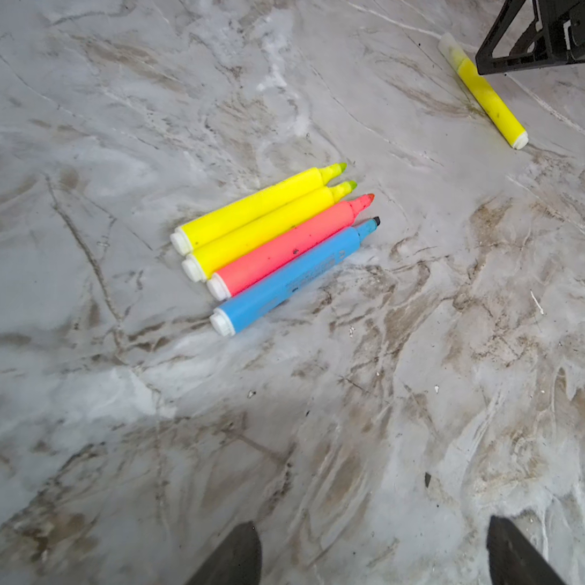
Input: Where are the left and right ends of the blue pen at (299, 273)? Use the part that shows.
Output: (215, 330) and (379, 219)
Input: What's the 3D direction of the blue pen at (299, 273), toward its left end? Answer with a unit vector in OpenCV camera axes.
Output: (-0.76, 0.52, -0.39)
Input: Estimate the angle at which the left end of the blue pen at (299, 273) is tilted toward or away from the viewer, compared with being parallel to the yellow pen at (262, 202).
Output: 0°
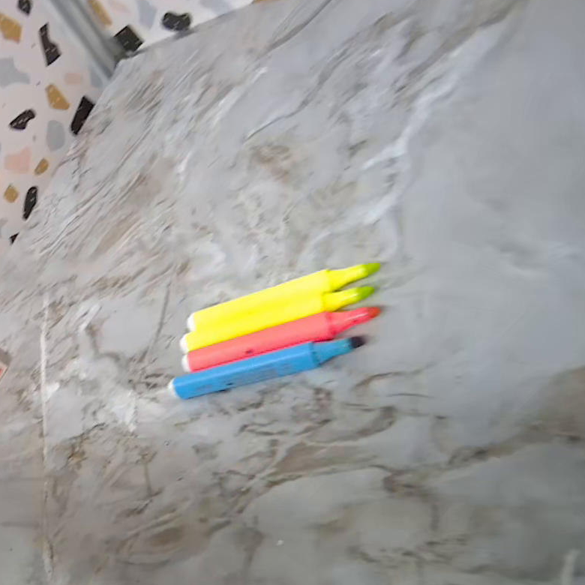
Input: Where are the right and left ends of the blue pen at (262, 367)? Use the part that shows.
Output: (363, 341) and (171, 391)
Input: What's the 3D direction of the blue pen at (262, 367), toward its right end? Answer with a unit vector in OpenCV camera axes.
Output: (0.92, -0.28, -0.27)
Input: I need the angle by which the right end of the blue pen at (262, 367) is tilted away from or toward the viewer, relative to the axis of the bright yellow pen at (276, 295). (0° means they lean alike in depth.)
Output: 0°
